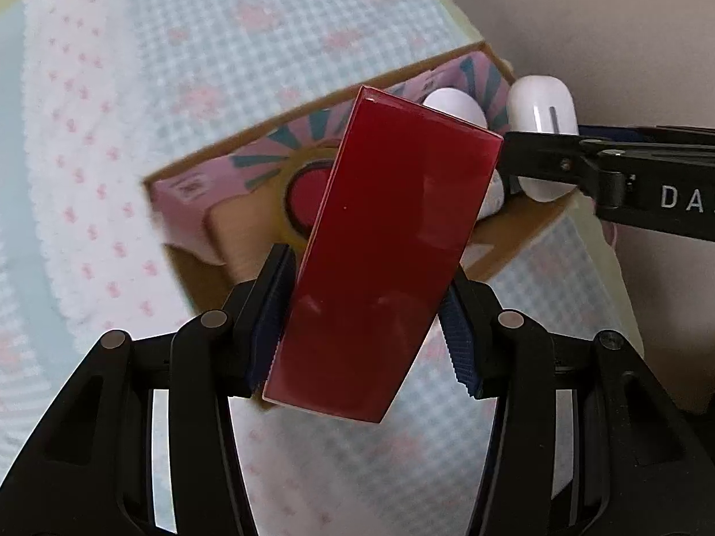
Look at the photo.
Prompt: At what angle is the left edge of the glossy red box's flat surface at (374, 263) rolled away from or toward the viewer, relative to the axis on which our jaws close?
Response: 0°.

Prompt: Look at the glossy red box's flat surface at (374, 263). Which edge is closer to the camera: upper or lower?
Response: Upper.

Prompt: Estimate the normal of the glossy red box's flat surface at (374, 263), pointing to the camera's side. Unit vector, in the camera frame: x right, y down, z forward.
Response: (0.00, 0.38, -0.92)

